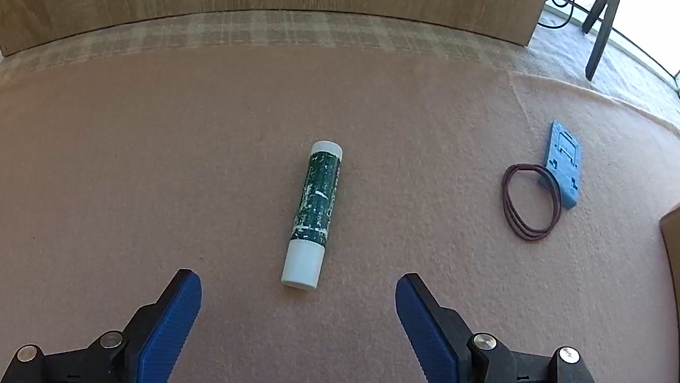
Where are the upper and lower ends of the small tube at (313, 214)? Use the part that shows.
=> (328, 141) and (298, 288)
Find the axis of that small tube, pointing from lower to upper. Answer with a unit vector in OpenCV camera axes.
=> x=0.14, y=-0.88, z=0.46
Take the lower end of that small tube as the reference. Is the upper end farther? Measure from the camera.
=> Yes.
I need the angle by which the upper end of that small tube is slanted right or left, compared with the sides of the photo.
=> 11 deg right.
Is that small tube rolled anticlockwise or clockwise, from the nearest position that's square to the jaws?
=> Clockwise.
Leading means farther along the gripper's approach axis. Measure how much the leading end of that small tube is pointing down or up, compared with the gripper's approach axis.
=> 48 deg up.
